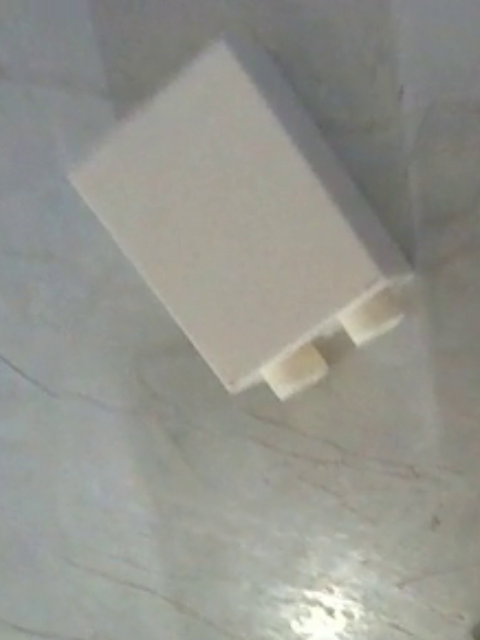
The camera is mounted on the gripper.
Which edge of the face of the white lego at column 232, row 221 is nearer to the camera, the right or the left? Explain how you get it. Normal (right, down, forward): (-0.44, 0.11, -0.89)
Result: Right.
